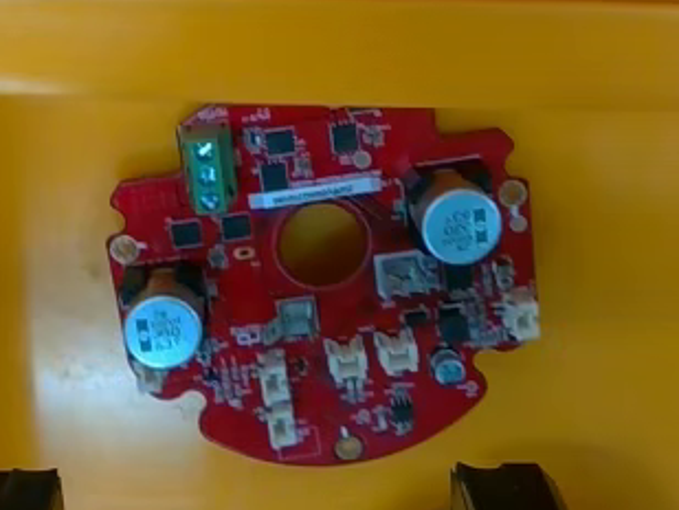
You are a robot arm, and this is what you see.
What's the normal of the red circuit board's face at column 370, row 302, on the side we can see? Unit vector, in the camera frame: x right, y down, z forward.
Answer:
x=0.10, y=0.38, z=-0.92
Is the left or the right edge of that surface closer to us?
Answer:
Left.
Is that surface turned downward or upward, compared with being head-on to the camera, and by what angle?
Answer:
Down by 26°.
